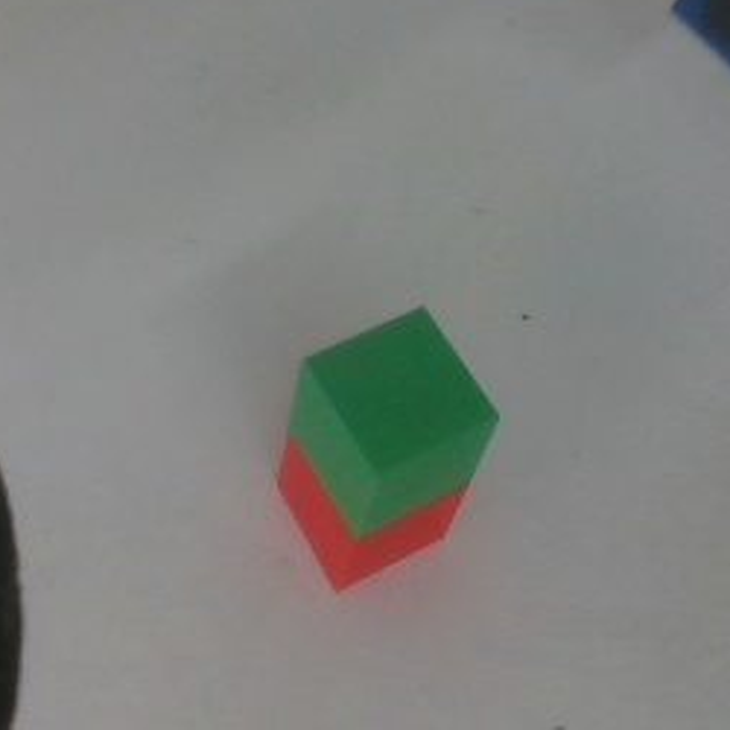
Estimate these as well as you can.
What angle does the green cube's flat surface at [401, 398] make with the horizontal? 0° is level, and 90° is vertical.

7°

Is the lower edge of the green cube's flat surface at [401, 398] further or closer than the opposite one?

closer

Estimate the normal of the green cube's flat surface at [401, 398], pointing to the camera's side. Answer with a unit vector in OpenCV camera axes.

x=0.10, y=-0.42, z=-0.90

